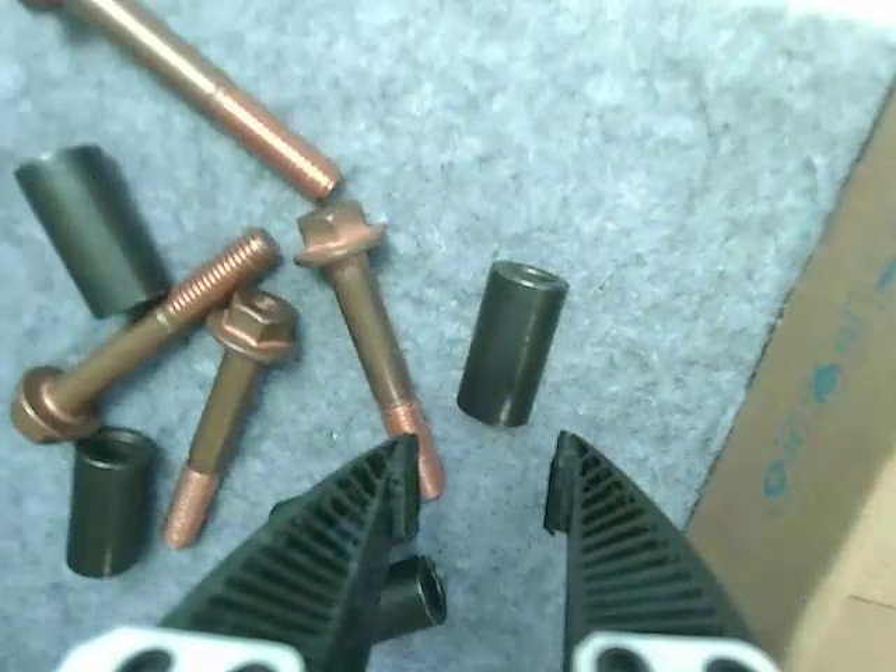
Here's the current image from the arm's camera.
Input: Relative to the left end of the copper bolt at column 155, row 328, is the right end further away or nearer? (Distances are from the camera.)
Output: Nearer
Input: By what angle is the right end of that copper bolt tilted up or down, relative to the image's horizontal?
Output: 38 degrees up
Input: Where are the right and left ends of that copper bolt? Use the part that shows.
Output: column 271, row 238 and column 21, row 433
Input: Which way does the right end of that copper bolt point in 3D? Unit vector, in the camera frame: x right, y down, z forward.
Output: x=0.80, y=-0.57, z=-0.18
